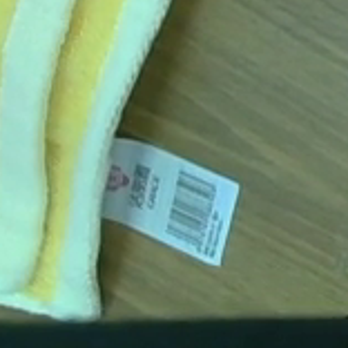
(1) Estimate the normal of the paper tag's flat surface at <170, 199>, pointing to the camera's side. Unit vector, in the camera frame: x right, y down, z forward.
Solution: [-0.56, 0.36, -0.75]
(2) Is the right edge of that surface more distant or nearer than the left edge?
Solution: Nearer.
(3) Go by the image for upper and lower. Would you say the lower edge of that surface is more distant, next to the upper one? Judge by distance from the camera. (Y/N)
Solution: Y
